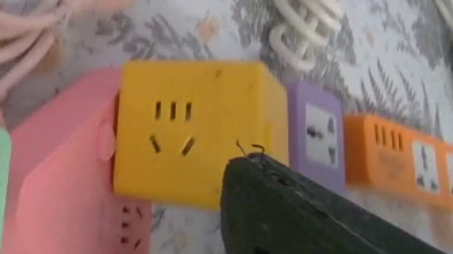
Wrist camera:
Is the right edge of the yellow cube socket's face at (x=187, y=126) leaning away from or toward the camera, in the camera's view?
Toward
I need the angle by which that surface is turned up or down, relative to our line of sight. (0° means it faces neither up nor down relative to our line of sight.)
Up by 11 degrees
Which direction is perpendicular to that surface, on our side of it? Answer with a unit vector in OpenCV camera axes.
[-0.24, -0.18, -0.96]
